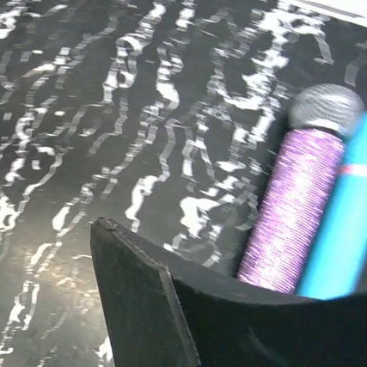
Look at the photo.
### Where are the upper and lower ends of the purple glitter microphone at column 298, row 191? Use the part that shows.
column 332, row 83 and column 266, row 290

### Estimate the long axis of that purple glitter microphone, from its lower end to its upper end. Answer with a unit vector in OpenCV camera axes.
(0.32, -0.87, 0.39)

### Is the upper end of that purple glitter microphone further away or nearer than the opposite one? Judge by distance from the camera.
Further away.

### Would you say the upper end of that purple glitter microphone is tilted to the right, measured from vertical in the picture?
Yes.

